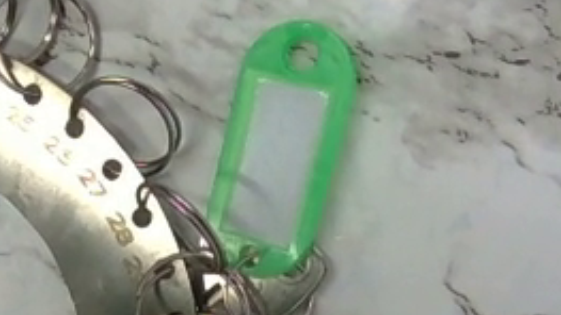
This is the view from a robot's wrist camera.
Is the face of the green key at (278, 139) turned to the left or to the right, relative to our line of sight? To the left.
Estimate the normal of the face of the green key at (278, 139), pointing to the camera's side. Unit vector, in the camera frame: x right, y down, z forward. [-0.30, 0.06, -0.95]
